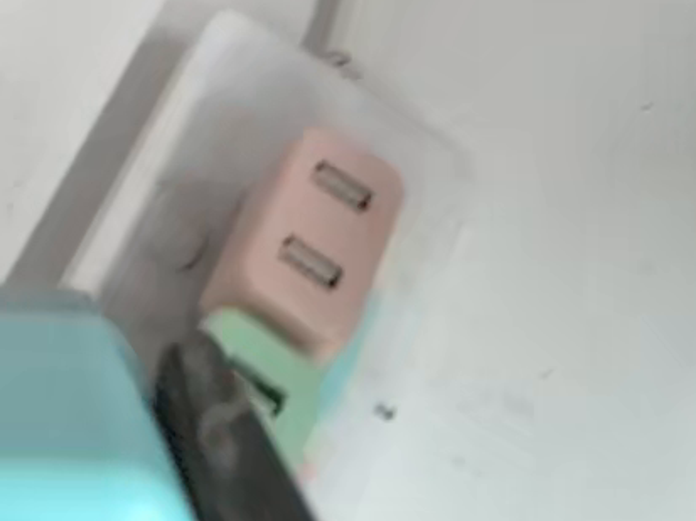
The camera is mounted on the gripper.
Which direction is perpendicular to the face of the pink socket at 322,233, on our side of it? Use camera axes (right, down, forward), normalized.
(0.33, -0.30, -0.90)
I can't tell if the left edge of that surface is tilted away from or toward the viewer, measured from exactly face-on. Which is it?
toward the viewer
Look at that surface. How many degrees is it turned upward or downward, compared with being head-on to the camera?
19 deg upward
